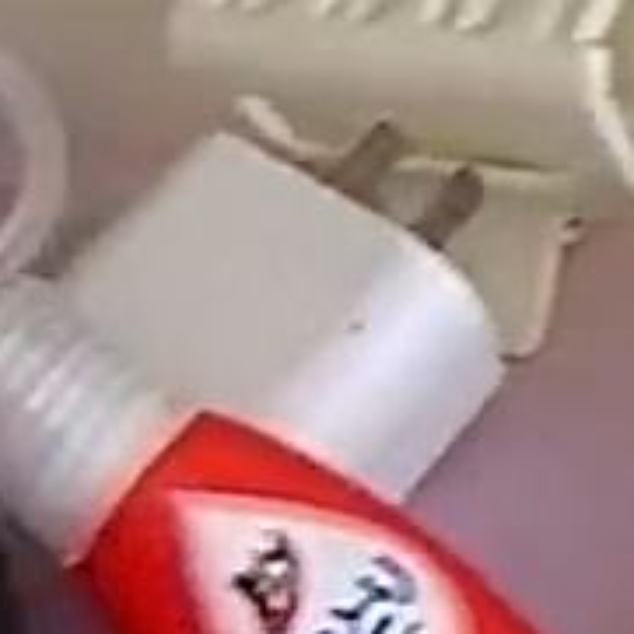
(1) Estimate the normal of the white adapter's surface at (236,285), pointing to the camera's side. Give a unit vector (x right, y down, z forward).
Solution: (-0.22, -0.53, -0.82)
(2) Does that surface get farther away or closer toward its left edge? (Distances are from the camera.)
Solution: Farther away
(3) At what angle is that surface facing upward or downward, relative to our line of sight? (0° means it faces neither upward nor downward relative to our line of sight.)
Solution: 34° up
